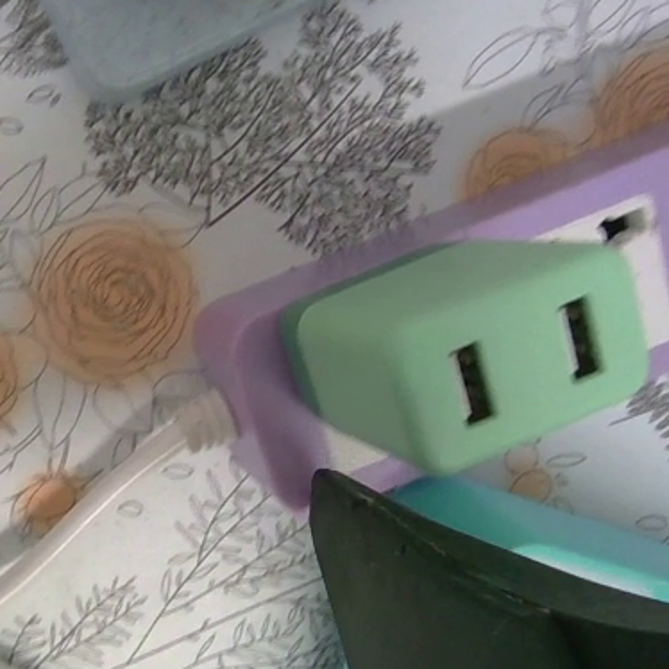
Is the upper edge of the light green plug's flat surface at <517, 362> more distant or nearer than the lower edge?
Nearer.

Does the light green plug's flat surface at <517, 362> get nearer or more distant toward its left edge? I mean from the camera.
Nearer.

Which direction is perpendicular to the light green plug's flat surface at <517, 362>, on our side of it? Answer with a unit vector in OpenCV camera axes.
(0.41, 0.09, -0.91)

